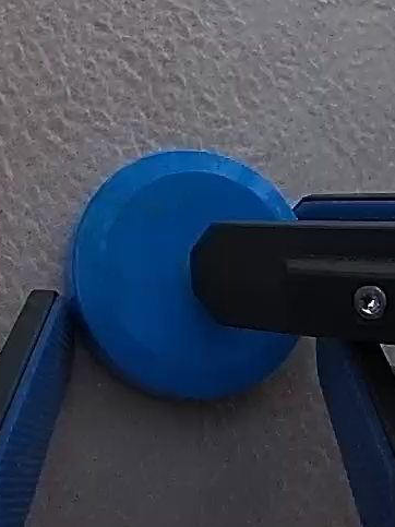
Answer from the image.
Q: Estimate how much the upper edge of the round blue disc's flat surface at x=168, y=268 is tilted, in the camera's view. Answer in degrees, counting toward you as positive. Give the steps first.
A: Normal (right, down, forward): [0.25, -0.10, -0.96]
Result: -5
